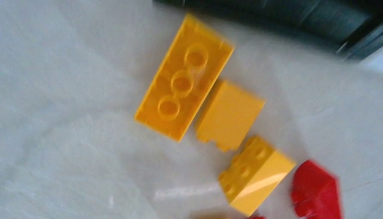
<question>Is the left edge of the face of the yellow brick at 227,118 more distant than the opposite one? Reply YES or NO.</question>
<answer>NO</answer>
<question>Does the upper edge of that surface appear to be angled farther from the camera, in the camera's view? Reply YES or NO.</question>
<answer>NO</answer>
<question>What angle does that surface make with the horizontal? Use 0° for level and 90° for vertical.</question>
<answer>1 degree</answer>
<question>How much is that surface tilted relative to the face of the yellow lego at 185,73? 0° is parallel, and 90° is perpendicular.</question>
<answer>2 degrees</answer>
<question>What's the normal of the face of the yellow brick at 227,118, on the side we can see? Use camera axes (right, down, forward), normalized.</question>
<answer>[0.11, 0.22, -0.97]</answer>
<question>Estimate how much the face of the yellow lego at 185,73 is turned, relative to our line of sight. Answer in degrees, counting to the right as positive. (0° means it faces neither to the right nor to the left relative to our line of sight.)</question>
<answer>4</answer>
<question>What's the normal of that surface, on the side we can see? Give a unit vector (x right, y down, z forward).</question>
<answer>[0.09, 0.20, -0.98]</answer>
